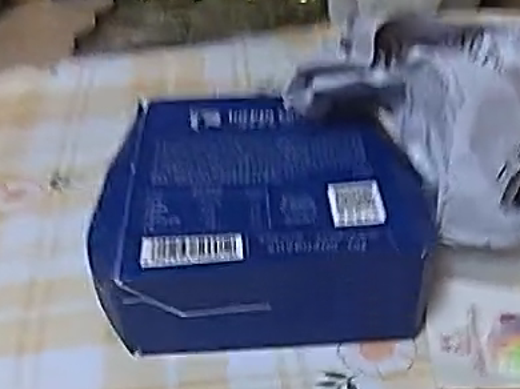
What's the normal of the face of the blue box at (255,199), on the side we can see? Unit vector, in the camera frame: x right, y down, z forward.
x=0.01, y=-0.86, z=-0.51

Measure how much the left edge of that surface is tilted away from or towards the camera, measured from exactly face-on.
towards the camera by 1 deg

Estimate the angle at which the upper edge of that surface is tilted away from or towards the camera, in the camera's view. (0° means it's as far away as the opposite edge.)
away from the camera by 59 deg

